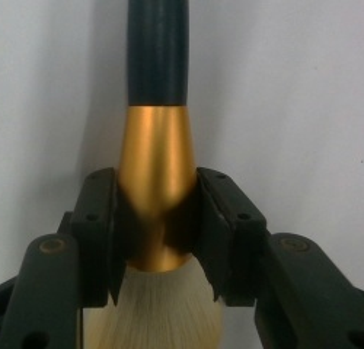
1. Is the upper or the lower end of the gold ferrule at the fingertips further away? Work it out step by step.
Ends: upper x=156, y=104; lower x=166, y=270
Axis, lower to upper (right, down, forward): x=-0.05, y=-0.99, z=-0.12
Result: lower
